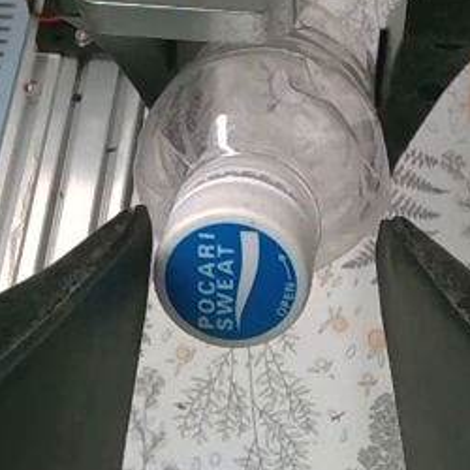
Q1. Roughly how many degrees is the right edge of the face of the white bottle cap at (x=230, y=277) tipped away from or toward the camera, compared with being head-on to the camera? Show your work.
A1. Normal (right, down, forward): (-0.09, 0.44, -0.89)
Result: toward by 6°

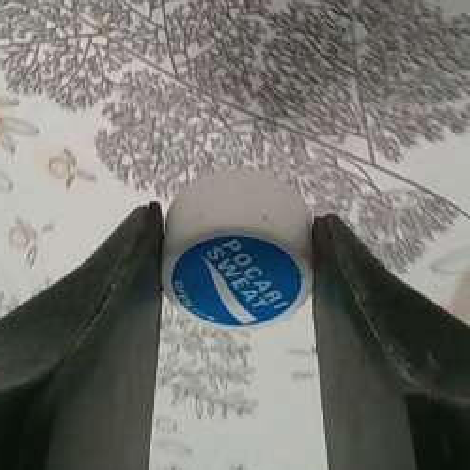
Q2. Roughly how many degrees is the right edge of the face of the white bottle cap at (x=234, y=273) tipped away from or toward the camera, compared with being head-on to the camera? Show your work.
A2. Normal (right, down, forward): (0.00, 0.65, -0.76)
Result: 0°

